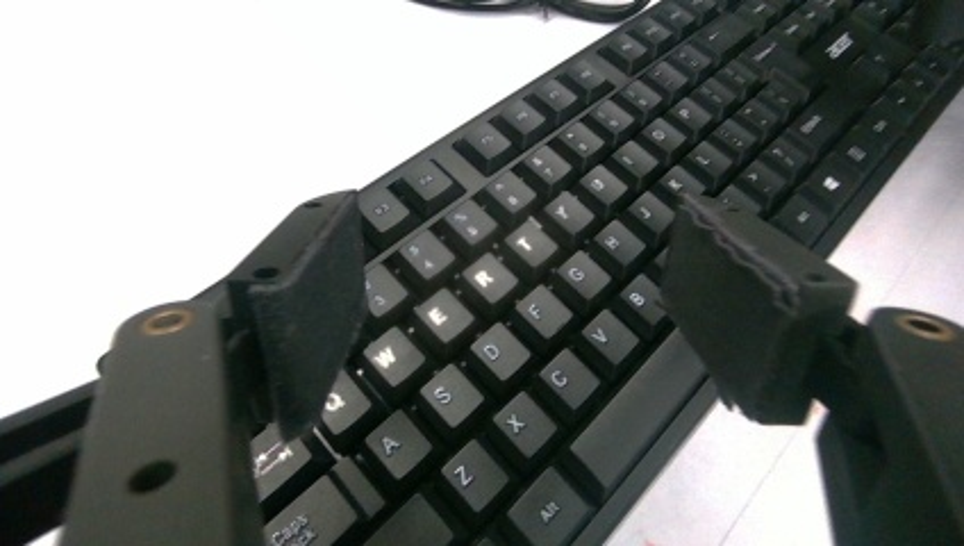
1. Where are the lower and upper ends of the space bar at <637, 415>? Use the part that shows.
<577, 484> and <696, 345>
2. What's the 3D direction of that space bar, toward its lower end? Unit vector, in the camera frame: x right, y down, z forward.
(-0.72, 0.57, -0.40)
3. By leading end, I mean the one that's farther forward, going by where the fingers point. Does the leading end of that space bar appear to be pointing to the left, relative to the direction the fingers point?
No.
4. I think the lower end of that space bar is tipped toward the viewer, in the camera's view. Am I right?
Yes.
